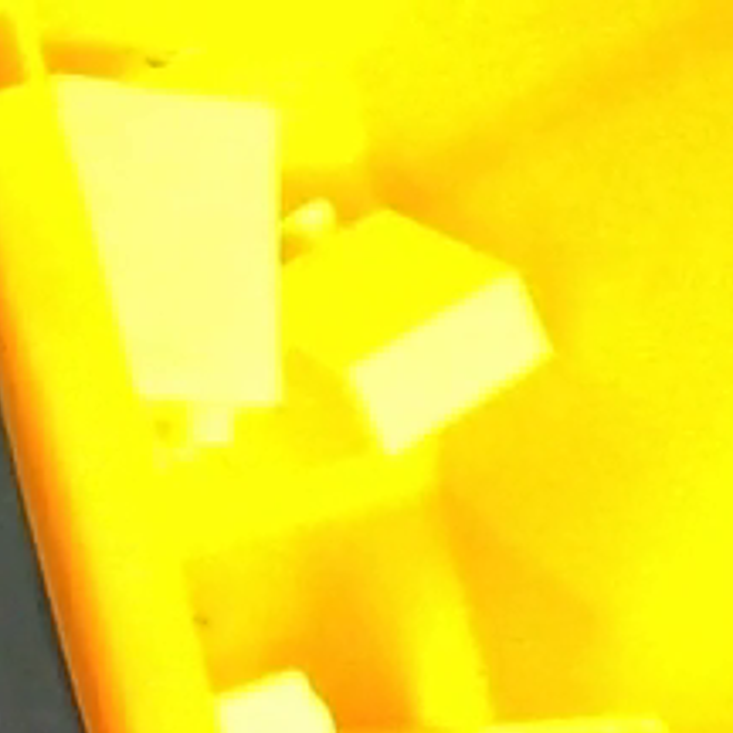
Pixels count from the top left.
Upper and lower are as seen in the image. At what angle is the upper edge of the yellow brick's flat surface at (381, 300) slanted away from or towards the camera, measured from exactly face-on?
58° away
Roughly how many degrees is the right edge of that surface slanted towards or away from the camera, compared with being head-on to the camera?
3° towards
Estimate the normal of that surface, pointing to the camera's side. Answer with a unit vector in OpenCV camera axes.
x=-0.03, y=-0.83, z=-0.56
